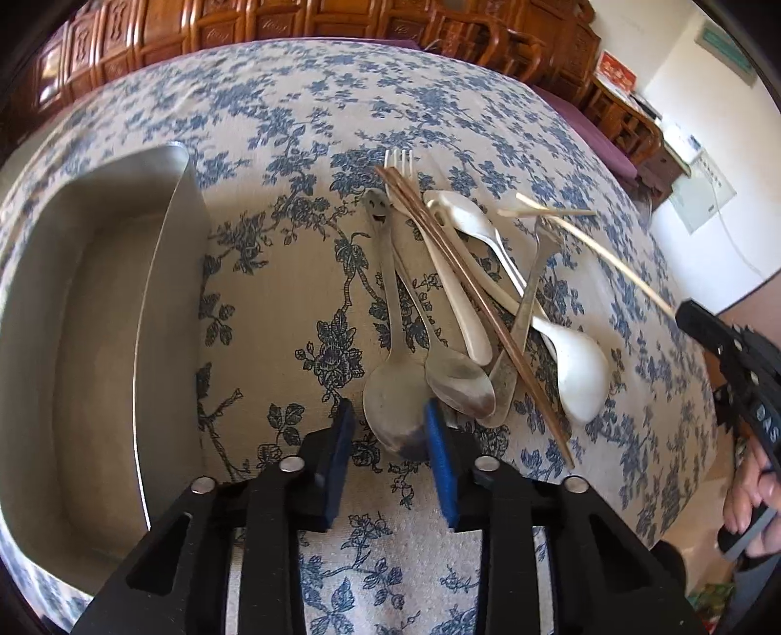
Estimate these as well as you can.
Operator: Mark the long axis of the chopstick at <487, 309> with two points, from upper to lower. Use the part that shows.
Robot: <379, 163> and <574, 467>
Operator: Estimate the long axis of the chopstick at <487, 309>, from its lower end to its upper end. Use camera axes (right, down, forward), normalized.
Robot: [-0.48, -0.83, 0.27]
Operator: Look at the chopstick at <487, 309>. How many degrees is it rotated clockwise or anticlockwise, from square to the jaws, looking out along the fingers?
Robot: anticlockwise by 33 deg
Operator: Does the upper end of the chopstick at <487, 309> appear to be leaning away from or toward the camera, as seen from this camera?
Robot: away
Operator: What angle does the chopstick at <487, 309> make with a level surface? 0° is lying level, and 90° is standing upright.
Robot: 0 deg
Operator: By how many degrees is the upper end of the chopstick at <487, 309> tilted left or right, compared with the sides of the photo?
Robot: left by 33 deg
